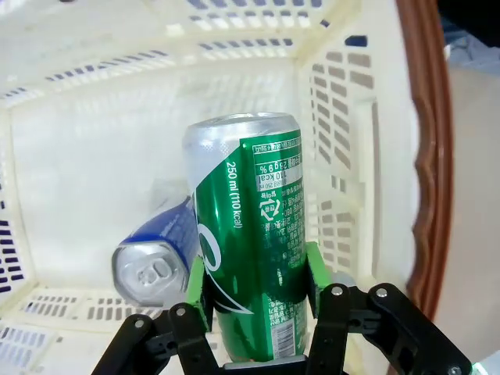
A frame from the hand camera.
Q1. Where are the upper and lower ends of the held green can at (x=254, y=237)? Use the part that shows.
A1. (x=240, y=113) and (x=268, y=360)

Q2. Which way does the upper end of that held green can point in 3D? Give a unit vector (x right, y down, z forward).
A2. (-0.11, -0.97, -0.22)

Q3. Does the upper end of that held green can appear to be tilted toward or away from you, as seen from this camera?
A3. Toward.

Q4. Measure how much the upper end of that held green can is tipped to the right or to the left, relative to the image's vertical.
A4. Left by 6 degrees.

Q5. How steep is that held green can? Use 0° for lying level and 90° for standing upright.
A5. 3 degrees.

